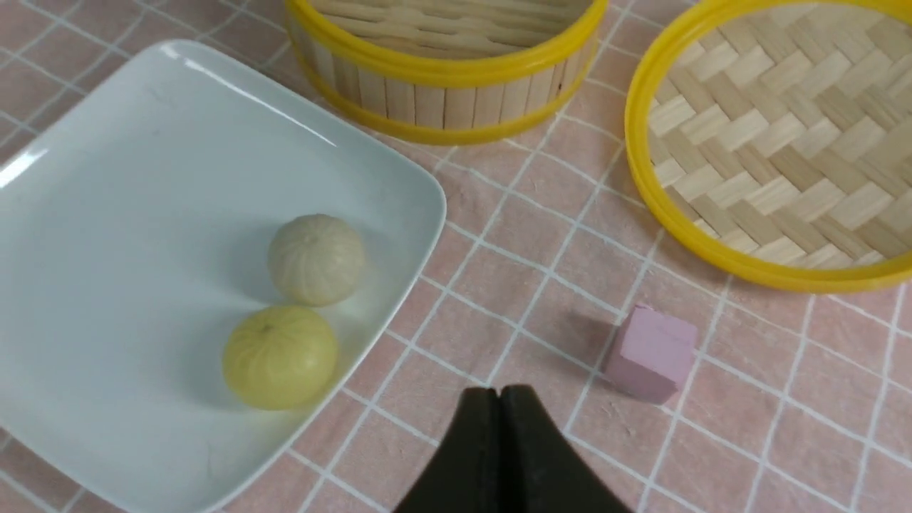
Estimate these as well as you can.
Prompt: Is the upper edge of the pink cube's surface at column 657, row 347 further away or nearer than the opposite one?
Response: Further away.

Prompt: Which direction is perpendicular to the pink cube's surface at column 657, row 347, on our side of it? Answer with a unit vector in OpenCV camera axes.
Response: (0.05, -0.52, -0.86)

